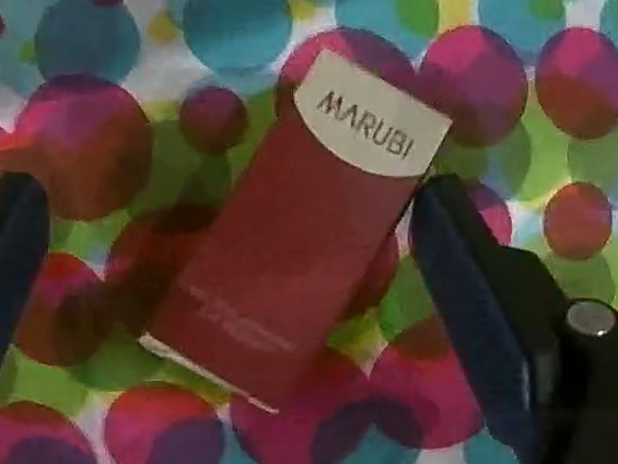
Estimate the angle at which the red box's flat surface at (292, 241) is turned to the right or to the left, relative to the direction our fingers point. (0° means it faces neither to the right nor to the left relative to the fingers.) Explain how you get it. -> Normal (right, down, forward): [0.11, 0.00, -0.99]
Fingers: [-0.12, -0.57, 0.81]
Result: left by 1 deg
